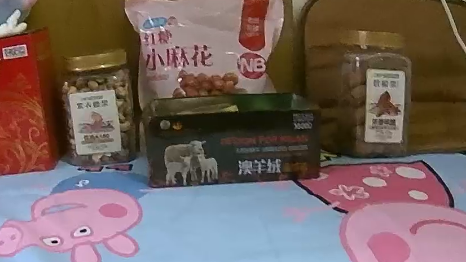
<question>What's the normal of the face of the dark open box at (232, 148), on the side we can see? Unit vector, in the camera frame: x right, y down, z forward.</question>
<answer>x=0.12, y=0.23, z=-0.97</answer>
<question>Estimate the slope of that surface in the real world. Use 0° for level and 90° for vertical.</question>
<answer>86 degrees</answer>
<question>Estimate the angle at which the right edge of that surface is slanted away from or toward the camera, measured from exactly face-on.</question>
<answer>away by 7 degrees</answer>
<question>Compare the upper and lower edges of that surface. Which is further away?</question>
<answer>lower</answer>
